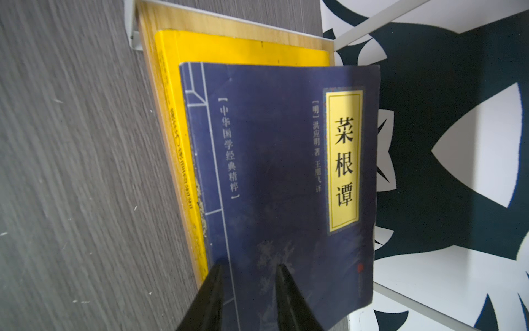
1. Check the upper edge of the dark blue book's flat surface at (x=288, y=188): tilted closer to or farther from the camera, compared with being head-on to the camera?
closer
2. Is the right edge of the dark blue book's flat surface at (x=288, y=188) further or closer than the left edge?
further
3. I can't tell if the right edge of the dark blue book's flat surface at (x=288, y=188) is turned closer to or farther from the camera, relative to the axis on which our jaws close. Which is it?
farther
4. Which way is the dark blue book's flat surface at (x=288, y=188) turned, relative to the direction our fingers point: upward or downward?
up
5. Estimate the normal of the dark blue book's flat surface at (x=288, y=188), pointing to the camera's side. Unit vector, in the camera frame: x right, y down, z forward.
[0.49, 0.11, -0.87]
